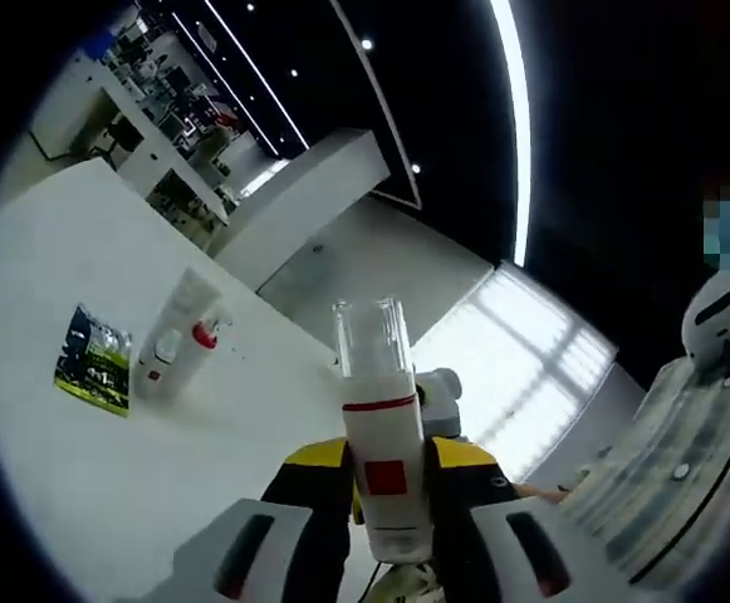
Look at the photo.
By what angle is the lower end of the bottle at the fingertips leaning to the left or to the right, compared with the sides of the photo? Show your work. Ends: lower (404, 564); upper (368, 298)
Result: 8° right
